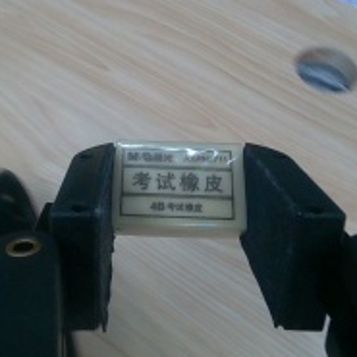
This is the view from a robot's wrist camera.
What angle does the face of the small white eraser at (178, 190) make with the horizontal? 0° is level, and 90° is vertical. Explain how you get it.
Normal (right, down, forward): [0.08, -0.29, -0.95]
Up: [0.07, -0.49, -0.87]
Result: 12°

